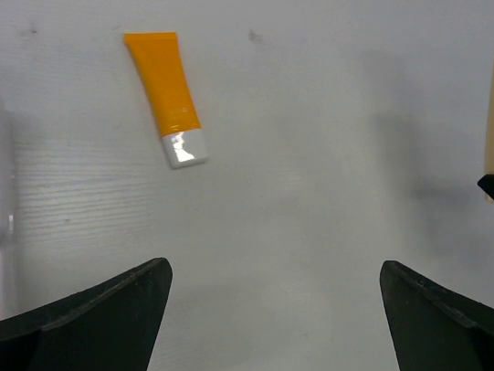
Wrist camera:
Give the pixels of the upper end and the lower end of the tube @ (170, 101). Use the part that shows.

(146, 29) and (192, 164)

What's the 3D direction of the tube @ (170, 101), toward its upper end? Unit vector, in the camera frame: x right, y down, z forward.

[-0.31, -0.95, 0.08]

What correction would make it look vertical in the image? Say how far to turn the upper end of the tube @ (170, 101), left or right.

turn it 18° right

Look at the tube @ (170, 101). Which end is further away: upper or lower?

upper

